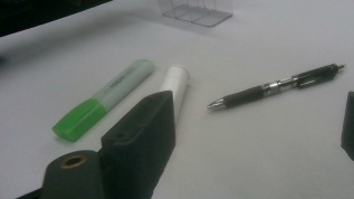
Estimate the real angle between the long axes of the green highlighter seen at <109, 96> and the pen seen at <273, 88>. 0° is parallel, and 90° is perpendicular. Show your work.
Ends: right <150, 60>; left <60, 137>
Axis, left to right (right, down, forward): (0.53, -0.64, 0.56)
Other ends: right <345, 67>; left <207, 107>
Other axis, left to right: (0.96, -0.27, -0.03)
Result: 48 deg.

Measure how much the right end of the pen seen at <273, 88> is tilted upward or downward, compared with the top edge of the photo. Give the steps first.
Ends: right <345, 67>; left <207, 107>
Result: 16 deg upward.

